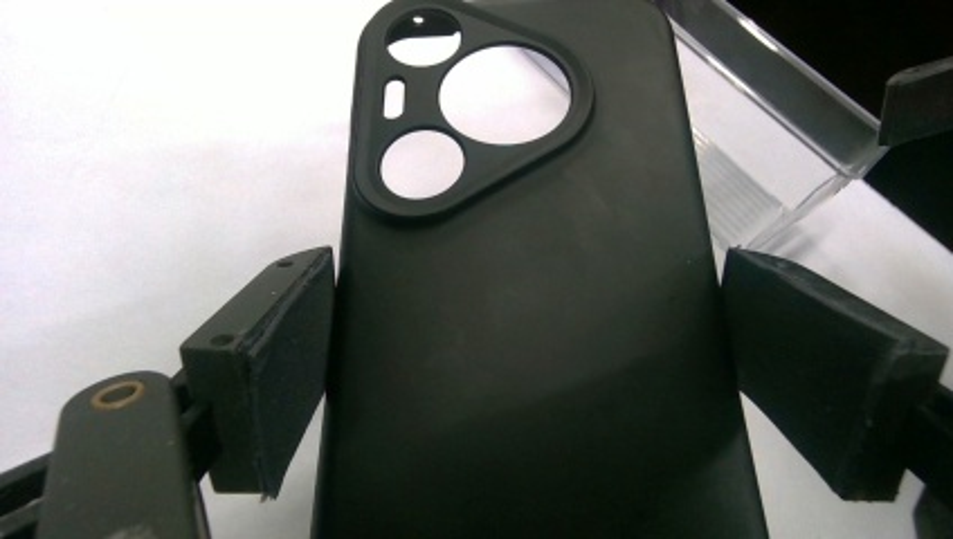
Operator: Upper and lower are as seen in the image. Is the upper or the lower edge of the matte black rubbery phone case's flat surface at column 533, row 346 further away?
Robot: upper
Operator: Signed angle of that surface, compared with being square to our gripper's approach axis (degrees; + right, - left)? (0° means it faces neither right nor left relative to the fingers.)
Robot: -7
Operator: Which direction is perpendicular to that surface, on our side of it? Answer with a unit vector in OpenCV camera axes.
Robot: [-0.10, -0.31, -0.94]
